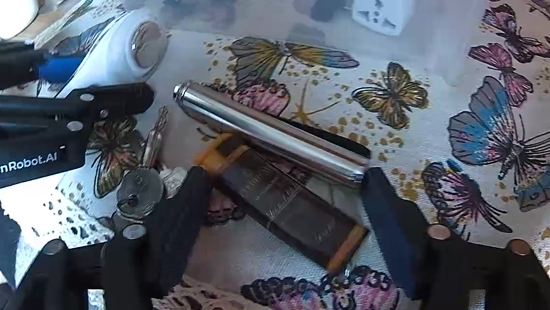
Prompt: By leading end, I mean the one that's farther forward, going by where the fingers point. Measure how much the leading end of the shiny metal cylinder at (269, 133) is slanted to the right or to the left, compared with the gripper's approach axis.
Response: Left by 60°

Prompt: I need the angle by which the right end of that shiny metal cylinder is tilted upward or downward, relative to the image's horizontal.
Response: Down by 24°

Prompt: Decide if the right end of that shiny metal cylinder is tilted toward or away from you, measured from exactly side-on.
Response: Toward

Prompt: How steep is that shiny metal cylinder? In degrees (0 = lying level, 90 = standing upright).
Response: 2°

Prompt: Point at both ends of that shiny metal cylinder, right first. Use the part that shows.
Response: (365, 174) and (174, 89)

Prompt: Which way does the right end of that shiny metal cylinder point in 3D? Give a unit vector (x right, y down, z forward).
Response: [0.84, 0.40, -0.38]

